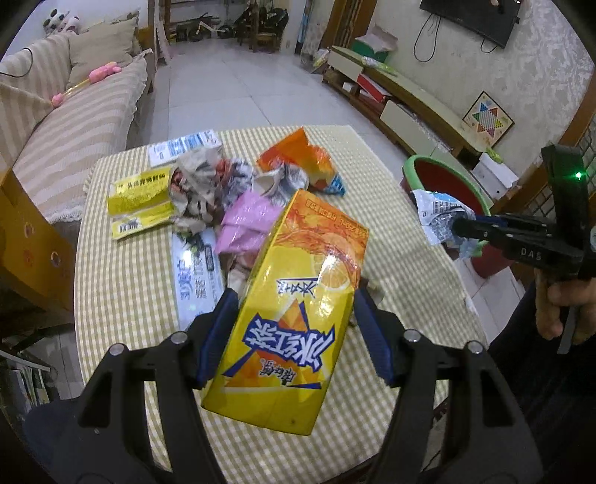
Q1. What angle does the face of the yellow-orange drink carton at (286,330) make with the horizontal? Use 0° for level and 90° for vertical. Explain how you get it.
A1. Normal (right, down, forward): (0.27, -0.45, -0.85)
Up: (0.20, -0.52, -0.83)
Result: 6 degrees

